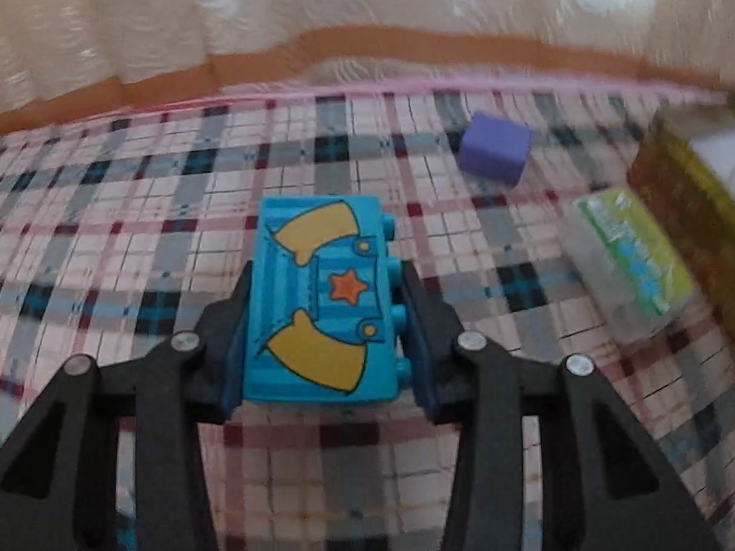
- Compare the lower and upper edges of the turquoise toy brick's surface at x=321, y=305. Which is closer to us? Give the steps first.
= Normal (right, down, forward): x=0.08, y=-0.43, z=-0.90
Result: lower
